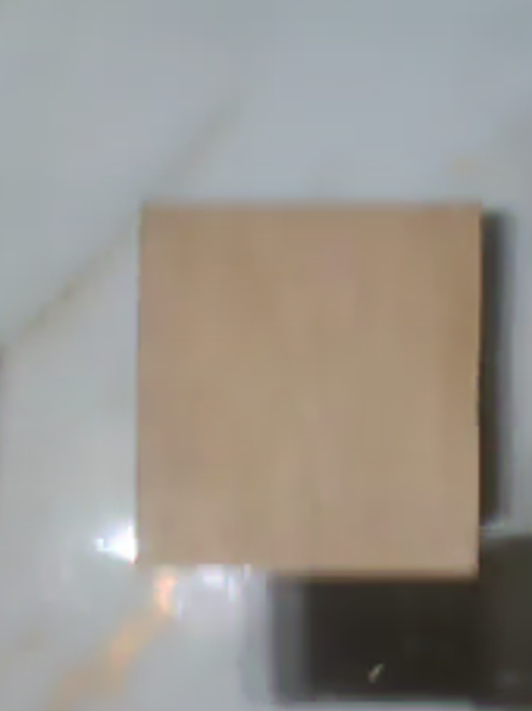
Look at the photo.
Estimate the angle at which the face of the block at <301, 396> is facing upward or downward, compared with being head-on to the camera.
0 degrees.
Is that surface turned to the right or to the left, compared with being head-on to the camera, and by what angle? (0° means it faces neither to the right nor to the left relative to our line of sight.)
Left by 3 degrees.
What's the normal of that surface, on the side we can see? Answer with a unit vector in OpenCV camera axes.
x=-0.07, y=-0.03, z=-1.00
